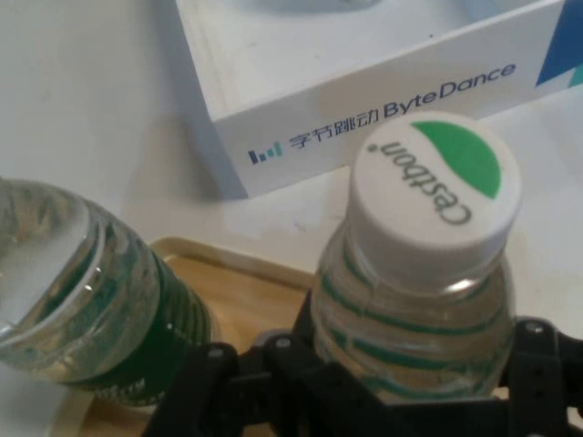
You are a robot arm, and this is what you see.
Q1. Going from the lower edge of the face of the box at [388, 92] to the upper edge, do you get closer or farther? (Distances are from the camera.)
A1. Closer.

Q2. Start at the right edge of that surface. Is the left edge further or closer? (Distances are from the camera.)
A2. Closer.

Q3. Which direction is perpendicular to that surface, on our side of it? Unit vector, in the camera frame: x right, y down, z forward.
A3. [0.30, 0.83, -0.48]

